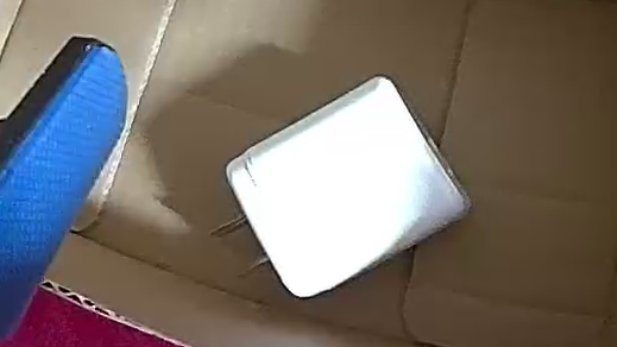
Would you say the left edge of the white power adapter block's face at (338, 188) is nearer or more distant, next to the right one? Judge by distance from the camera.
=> More distant.
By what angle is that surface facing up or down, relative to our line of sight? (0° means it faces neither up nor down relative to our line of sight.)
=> Up by 6°.
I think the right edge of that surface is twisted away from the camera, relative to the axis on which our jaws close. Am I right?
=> No.
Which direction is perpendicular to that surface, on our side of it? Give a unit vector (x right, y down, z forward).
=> [-0.31, -0.13, -0.94]
